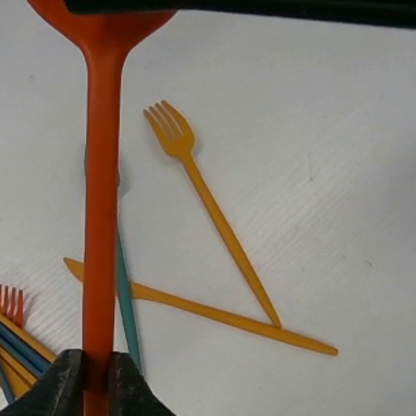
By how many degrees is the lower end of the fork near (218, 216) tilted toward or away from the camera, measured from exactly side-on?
Toward by 11 degrees
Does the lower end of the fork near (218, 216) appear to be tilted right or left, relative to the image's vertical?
Right
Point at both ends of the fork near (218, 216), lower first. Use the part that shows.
(278, 328) and (155, 103)
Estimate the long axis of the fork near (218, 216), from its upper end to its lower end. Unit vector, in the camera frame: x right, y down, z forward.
x=0.47, y=0.86, z=-0.20
